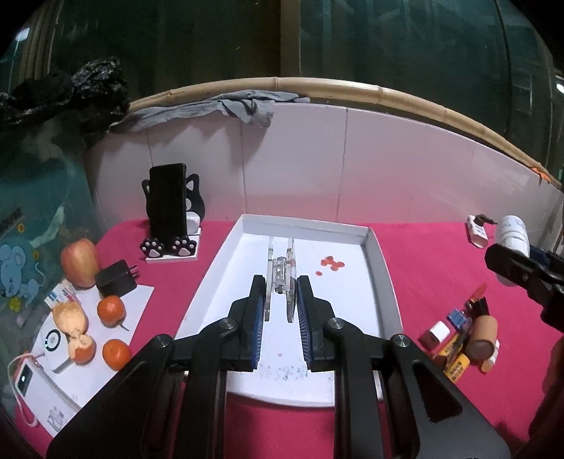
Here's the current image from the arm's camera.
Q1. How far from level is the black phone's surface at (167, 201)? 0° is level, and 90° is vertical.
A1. 56°

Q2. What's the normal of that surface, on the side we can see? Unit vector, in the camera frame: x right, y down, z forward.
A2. (0.17, -0.01, -0.99)

